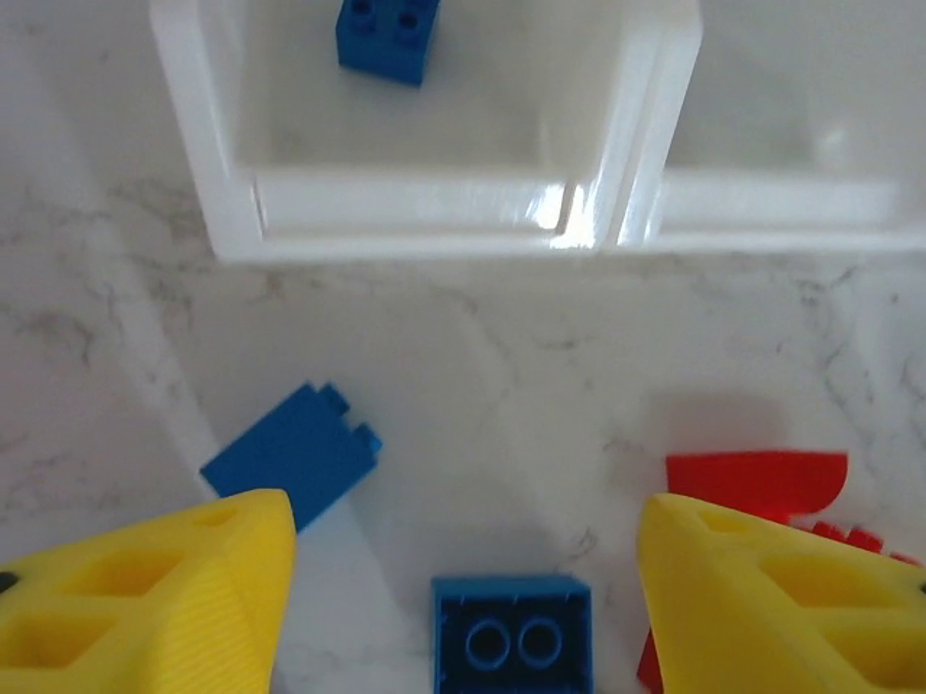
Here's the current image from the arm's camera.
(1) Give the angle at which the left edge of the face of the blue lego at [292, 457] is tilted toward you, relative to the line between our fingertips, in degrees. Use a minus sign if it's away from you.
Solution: 9
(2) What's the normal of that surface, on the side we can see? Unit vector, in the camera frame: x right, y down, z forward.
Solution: (0.15, -0.17, -0.97)
